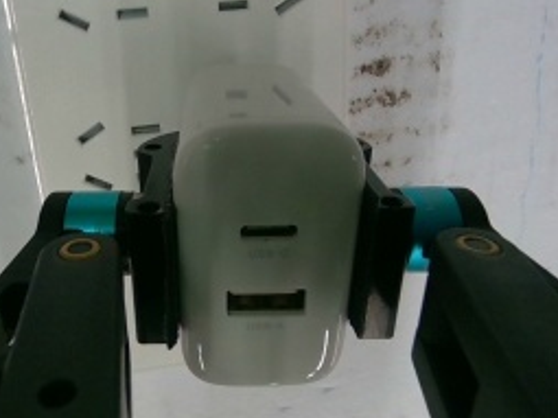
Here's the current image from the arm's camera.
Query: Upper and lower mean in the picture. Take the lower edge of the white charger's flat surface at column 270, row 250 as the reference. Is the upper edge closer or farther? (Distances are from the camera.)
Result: Closer.
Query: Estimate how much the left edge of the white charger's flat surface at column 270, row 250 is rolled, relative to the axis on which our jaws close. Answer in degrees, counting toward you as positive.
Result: 3
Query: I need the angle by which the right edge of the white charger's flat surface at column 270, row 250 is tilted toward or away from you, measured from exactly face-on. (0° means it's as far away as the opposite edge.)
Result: 11° away.
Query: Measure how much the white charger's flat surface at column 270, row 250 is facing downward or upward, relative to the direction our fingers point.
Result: 2° down.
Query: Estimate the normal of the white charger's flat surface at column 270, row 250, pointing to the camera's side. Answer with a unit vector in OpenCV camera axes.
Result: (0.19, 0.41, -0.89)
